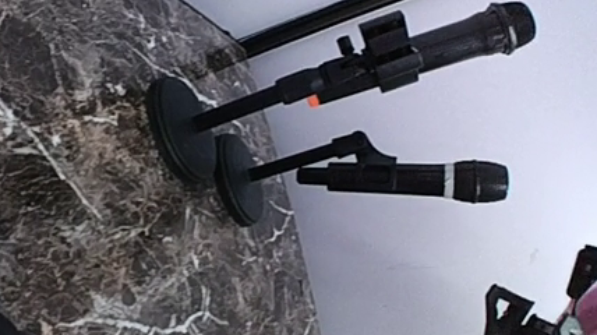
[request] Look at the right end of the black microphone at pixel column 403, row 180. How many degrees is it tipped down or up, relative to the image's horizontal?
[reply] 2 degrees down.
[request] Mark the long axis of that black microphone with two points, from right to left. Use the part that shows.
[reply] column 508, row 184 and column 297, row 175
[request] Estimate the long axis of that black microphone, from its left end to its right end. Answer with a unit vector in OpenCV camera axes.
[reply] [0.97, 0.03, -0.25]
